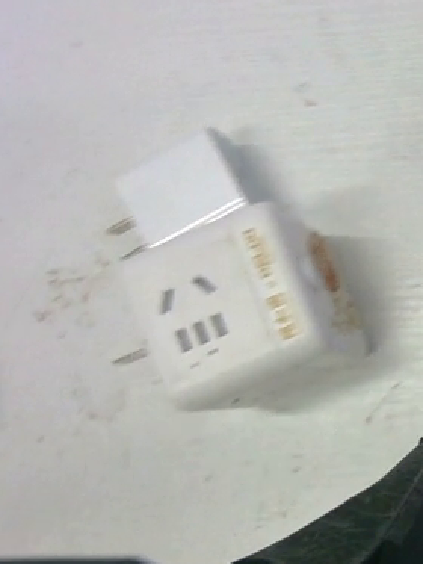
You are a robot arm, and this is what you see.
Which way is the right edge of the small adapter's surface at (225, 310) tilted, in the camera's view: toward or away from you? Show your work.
Normal (right, down, forward): [-0.47, -0.15, -0.87]
Result: Toward me.
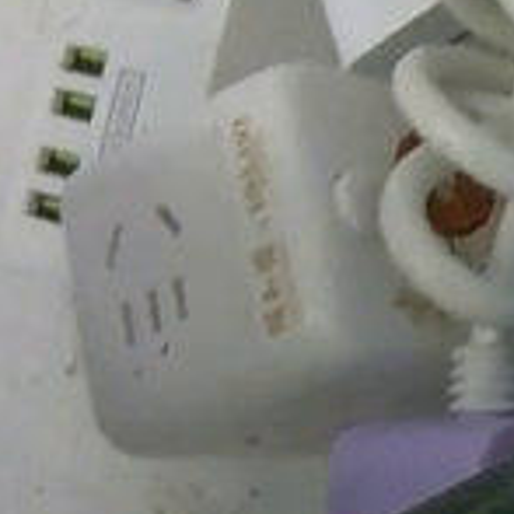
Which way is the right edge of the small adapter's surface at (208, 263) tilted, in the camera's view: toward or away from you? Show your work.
Normal (right, down, forward): [-0.76, -0.10, -0.65]
Result: Toward me.
